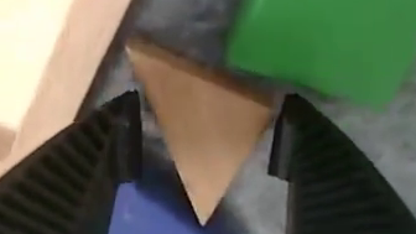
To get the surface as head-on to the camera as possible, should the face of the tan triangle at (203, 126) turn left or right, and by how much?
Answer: Turn it 2 degrees right.
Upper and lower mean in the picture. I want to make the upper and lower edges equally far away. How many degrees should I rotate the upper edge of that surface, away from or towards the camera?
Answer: Turn it 31 degrees away from the camera.
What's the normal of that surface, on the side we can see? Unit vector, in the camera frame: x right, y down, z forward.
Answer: (-0.02, 0.50, -0.87)
